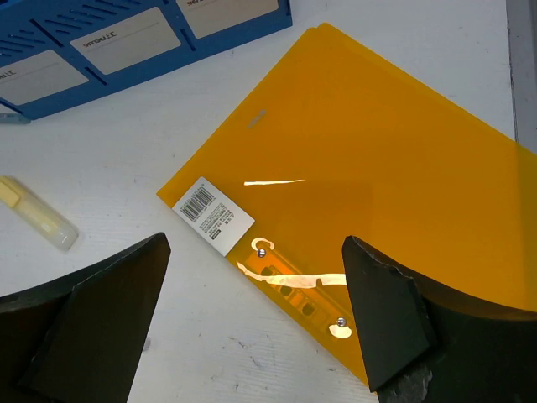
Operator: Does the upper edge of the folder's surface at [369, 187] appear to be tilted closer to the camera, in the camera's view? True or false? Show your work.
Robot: Normal (right, down, forward): x=-0.16, y=-0.23, z=-0.96
Result: False.
